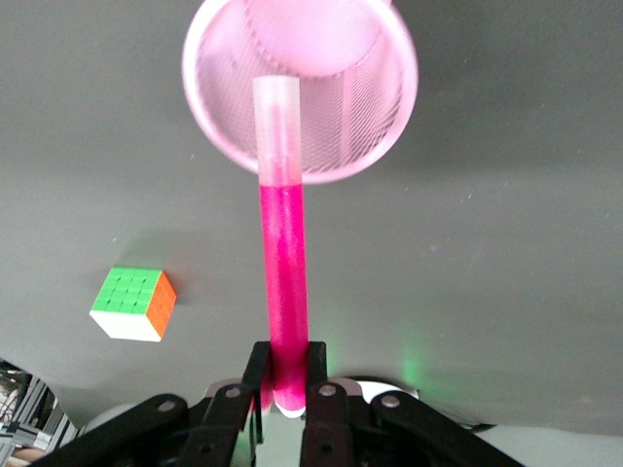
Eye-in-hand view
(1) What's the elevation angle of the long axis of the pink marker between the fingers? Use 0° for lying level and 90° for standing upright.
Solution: 33 deg
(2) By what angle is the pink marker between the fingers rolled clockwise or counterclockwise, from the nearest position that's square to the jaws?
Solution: 0 deg
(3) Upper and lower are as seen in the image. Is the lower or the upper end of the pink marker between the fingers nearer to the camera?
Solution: The upper end
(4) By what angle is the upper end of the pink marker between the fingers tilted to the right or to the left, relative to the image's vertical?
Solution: To the left by 3 deg
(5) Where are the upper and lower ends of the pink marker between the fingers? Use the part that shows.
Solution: column 277, row 74 and column 292, row 417
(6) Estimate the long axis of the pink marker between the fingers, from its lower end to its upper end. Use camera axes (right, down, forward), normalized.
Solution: x=-0.02, y=-0.96, z=-0.28
